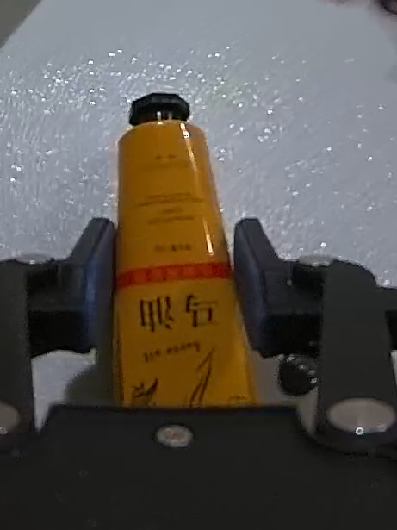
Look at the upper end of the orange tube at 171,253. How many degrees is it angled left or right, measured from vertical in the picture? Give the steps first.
Ends: upper 158,93; lower 185,412
Result: left by 5 degrees
